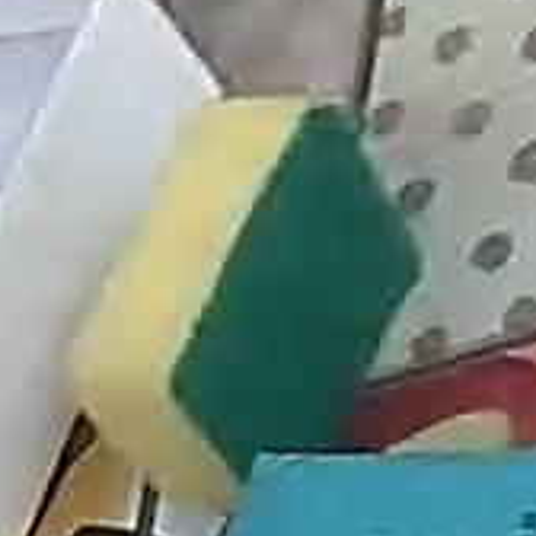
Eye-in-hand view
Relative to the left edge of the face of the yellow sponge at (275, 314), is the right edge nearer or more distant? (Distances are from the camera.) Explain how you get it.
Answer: Normal (right, down, forward): x=0.74, y=0.09, z=-0.66
Result: more distant
